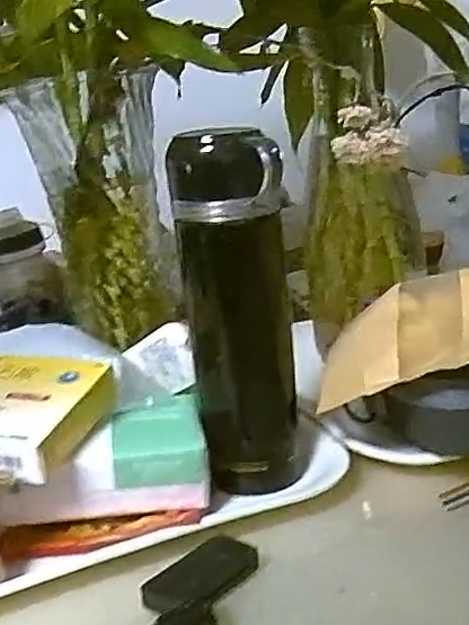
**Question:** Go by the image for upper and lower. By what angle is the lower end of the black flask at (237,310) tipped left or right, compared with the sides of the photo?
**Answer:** 6 deg right

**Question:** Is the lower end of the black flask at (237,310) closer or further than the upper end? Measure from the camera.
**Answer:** further

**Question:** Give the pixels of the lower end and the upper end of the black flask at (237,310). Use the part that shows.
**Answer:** (256,496) and (215,128)

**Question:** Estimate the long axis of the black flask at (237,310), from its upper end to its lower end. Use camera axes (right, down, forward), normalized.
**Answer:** (0.09, 0.95, 0.30)

